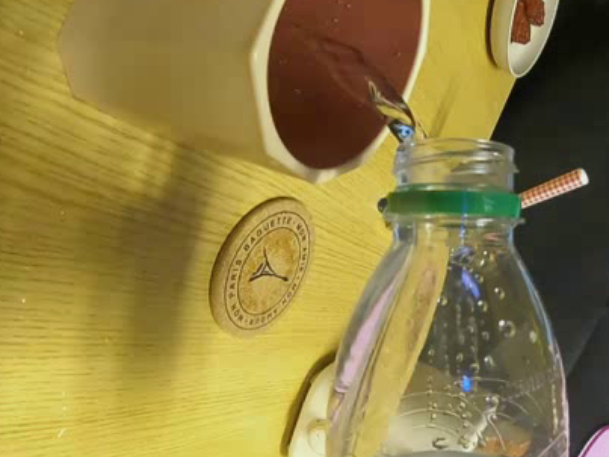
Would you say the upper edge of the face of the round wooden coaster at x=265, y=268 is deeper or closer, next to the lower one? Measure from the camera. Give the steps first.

Normal (right, down, forward): [0.80, 0.17, -0.57]
Result: closer

